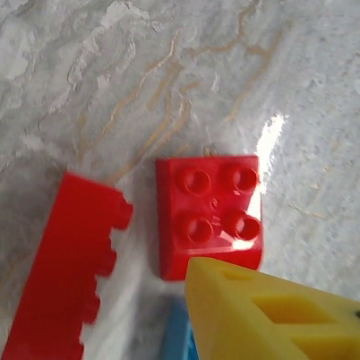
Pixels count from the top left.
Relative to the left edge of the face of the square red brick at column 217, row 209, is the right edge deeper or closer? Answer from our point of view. Deeper.
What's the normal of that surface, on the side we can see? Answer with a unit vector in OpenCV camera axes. (0.27, 0.05, -0.96)
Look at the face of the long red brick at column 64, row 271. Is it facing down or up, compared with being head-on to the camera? Down.
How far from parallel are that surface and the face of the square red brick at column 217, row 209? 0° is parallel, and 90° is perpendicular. 4°.
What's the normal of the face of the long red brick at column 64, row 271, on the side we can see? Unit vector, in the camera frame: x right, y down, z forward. (0.32, 0.10, -0.94)
